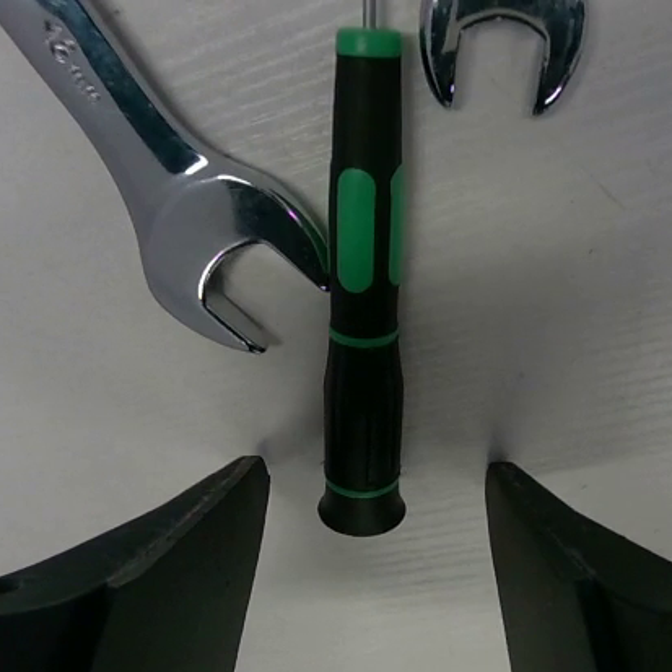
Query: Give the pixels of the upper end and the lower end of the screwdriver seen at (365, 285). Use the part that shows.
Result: (368, 0) and (363, 536)
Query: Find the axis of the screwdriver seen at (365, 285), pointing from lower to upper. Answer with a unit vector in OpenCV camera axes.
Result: x=-0.01, y=-0.90, z=-0.43
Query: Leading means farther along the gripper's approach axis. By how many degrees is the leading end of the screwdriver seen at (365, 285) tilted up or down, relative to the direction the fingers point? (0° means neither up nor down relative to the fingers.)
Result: 70 degrees up
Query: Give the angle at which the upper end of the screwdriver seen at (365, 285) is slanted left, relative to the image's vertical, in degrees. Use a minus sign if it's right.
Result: -1
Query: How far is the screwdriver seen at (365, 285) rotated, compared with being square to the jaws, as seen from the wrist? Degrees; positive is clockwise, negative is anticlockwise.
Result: 2
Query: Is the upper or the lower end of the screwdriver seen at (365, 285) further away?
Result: lower
